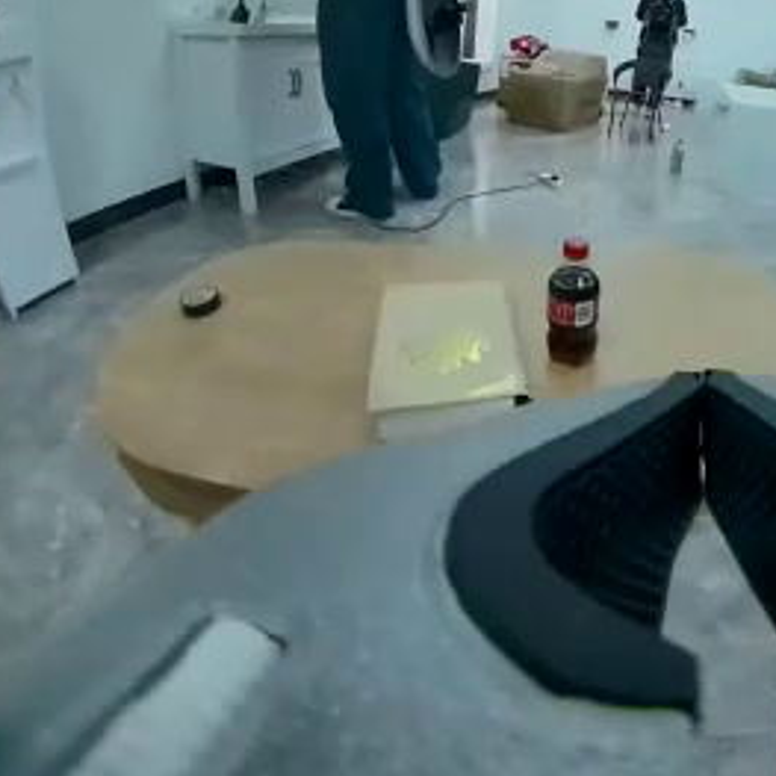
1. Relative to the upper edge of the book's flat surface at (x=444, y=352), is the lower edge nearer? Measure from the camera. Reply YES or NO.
YES
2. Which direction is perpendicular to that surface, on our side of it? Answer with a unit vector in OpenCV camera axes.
(-0.14, -0.72, -0.68)
